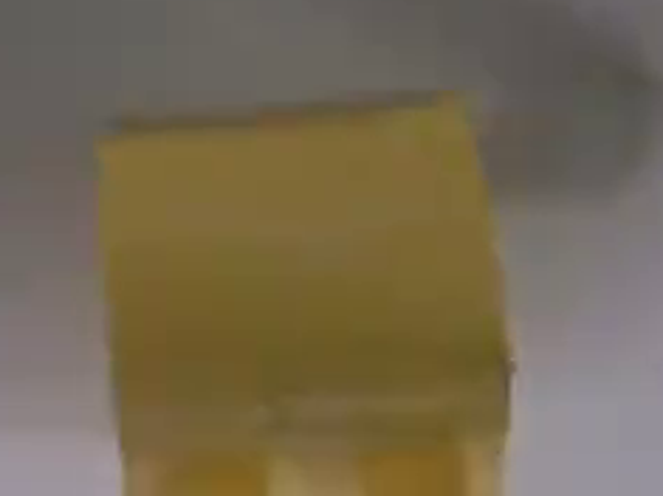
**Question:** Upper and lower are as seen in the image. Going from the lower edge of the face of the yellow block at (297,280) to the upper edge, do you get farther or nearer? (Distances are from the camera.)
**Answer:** farther

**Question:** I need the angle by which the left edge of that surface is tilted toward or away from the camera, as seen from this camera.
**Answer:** 4° toward

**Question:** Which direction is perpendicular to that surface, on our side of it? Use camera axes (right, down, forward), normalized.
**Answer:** (0.10, -0.20, -0.97)

